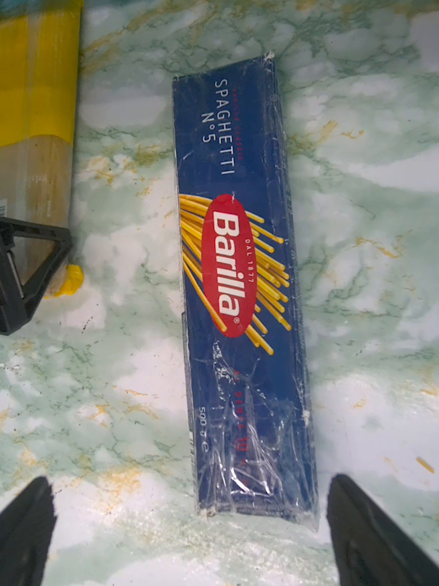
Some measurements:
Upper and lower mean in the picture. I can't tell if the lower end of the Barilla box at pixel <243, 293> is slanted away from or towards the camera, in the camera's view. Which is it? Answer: towards
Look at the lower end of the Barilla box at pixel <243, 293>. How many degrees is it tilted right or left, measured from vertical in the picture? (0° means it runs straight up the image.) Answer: right by 4 degrees
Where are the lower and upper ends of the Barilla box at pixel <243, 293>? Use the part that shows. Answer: <259, 524> and <228, 63>
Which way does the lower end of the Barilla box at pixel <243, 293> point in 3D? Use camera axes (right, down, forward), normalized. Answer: x=0.06, y=0.97, z=-0.22
